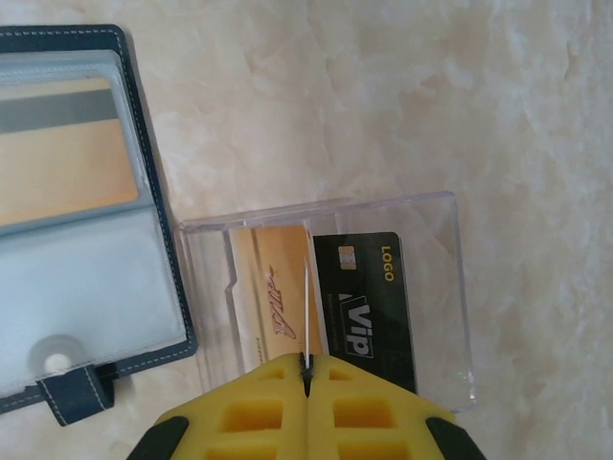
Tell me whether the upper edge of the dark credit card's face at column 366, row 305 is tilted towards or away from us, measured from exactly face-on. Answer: towards us
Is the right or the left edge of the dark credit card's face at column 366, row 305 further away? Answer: the left edge
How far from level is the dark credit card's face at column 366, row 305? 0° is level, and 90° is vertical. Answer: 55 deg
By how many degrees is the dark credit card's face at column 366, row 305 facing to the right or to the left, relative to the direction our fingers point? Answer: 36 deg to the left
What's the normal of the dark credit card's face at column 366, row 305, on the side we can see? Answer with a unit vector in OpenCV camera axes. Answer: x=-0.57, y=0.11, z=-0.81
